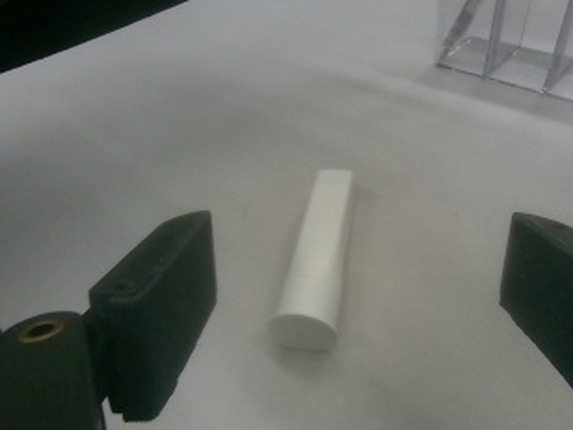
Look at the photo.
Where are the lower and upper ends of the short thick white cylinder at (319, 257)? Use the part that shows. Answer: (302, 350) and (336, 169)
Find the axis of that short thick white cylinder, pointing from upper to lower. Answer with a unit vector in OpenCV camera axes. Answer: [-0.20, 0.70, -0.69]
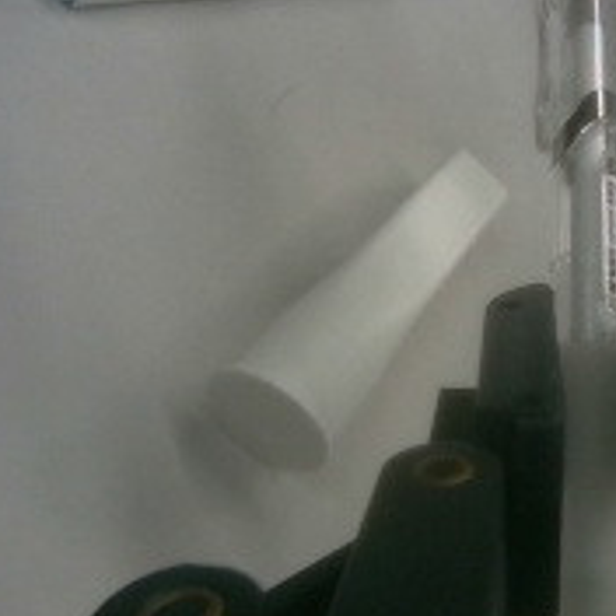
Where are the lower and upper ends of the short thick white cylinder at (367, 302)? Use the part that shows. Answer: (245, 448) and (483, 166)
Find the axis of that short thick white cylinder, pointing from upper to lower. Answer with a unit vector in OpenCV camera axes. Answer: [-0.55, 0.61, -0.57]
